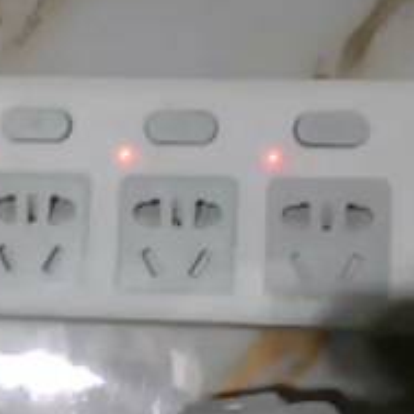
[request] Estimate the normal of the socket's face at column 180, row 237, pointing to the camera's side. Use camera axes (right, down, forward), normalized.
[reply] x=0.04, y=-0.12, z=-0.99
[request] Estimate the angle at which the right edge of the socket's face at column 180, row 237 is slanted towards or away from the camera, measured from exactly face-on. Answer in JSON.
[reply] {"direction": "away", "degrees": 1}
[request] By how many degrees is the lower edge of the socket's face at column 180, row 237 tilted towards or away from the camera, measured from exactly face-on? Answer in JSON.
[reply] {"direction": "towards", "degrees": 5}
